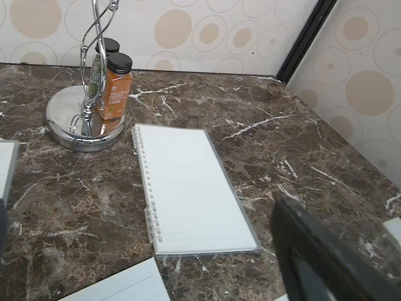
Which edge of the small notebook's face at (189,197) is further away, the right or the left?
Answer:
Right.
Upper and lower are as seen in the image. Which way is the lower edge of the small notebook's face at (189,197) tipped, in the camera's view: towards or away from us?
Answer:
Towards.
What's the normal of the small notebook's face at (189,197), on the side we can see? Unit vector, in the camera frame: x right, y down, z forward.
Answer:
[0.37, -0.67, -0.65]
